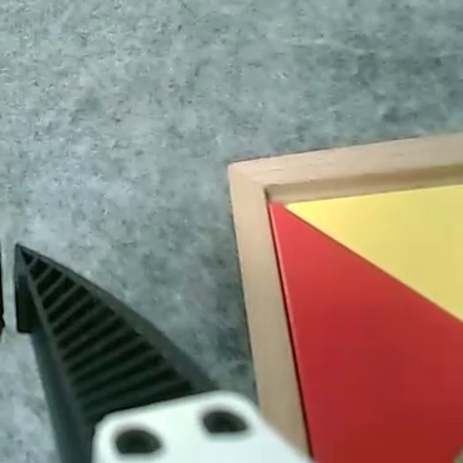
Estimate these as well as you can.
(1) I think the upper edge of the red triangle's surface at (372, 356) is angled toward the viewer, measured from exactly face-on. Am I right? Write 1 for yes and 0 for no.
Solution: 0
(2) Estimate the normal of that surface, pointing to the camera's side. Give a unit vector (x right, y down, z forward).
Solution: x=-0.07, y=-0.37, z=-0.93
